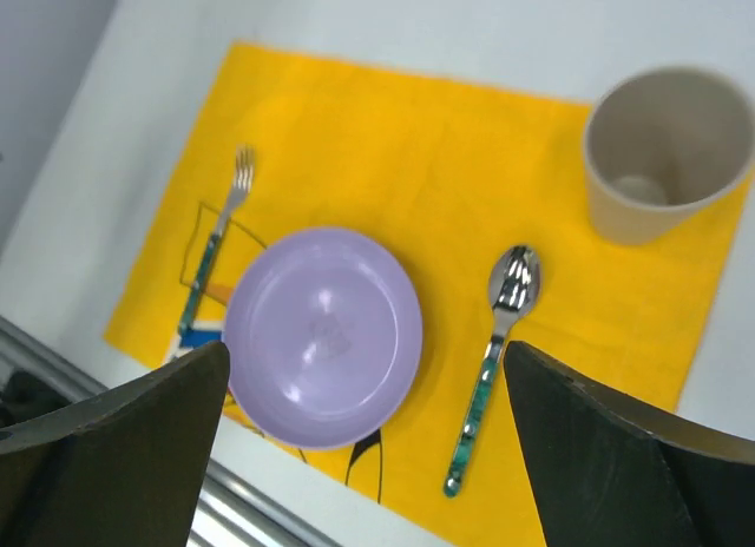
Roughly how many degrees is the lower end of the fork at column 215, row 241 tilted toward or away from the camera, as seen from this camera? toward by 2 degrees
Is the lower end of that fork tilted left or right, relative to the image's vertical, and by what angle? left by 22 degrees
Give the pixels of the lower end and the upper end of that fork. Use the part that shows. column 177, row 335 and column 254, row 149
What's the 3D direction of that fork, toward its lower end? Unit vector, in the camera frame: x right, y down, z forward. (-0.36, 0.93, -0.10)
